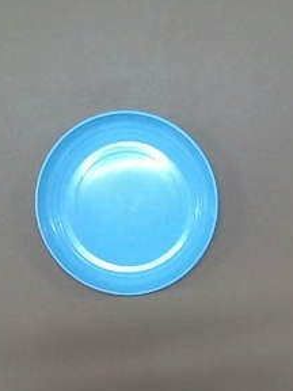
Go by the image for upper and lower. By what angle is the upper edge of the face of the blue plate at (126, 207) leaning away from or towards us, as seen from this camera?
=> 1° towards
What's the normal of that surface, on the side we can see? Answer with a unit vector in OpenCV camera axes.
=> x=0.02, y=0.00, z=-1.00
